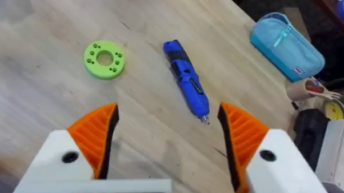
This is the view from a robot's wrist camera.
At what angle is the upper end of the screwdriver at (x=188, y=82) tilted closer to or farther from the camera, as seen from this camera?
7° farther.

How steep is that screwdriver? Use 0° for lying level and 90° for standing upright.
2°.

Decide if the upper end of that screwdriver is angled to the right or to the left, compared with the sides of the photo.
Left.

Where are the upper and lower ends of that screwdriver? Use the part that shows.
(x=168, y=40) and (x=207, y=124)

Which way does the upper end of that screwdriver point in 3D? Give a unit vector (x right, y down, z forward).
[-0.41, -0.91, 0.10]

